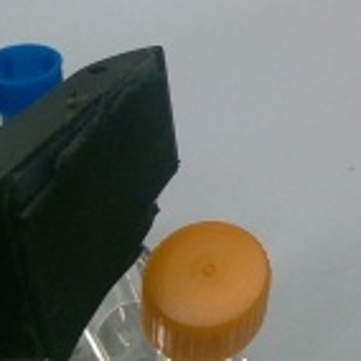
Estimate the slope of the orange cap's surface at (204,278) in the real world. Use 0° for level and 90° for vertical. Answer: 2 degrees
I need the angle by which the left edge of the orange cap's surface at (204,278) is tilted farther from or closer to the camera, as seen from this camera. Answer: farther by 3 degrees
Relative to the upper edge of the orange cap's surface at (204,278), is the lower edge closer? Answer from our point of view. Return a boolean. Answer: true
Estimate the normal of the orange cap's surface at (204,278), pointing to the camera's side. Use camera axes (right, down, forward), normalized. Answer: x=-0.07, y=-0.62, z=-0.79
